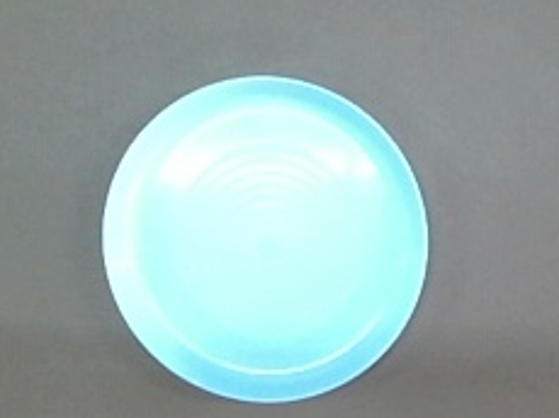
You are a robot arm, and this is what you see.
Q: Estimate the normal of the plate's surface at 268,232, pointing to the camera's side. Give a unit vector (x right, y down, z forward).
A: x=-0.08, y=-0.01, z=-1.00
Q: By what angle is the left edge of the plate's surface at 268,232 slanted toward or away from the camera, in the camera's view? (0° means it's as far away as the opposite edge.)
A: Away by 5 degrees.
